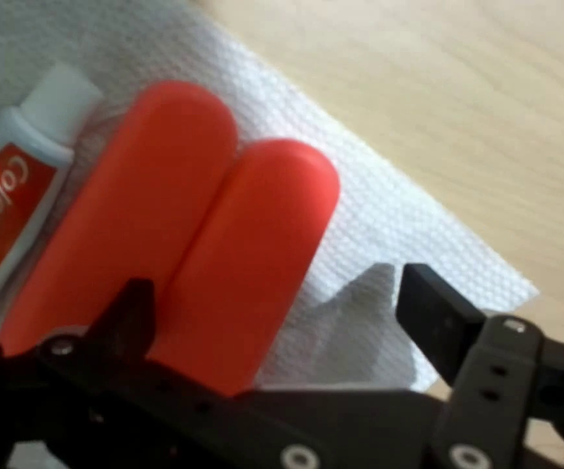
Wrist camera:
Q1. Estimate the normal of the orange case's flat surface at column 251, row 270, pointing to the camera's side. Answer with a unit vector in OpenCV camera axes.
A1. x=0.26, y=0.18, z=-0.95

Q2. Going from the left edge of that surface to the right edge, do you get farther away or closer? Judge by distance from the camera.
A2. Farther away

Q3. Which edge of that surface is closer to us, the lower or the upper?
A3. The upper edge

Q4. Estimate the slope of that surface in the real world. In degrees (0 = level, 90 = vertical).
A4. 7 degrees

